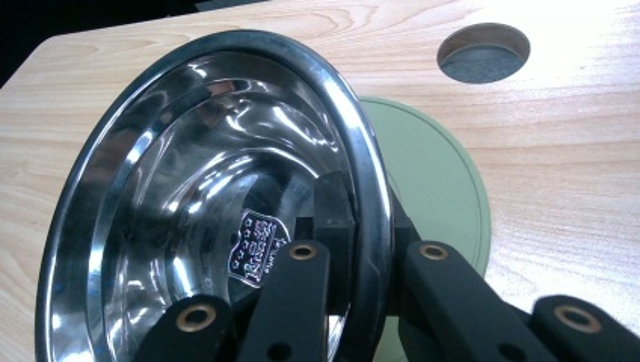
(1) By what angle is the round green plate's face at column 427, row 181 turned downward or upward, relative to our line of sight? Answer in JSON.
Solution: {"direction": "up", "degrees": 28}
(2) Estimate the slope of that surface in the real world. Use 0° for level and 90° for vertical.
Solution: 1 degree
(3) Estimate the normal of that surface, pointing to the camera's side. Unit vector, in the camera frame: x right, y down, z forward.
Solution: (-0.32, -0.48, -0.82)
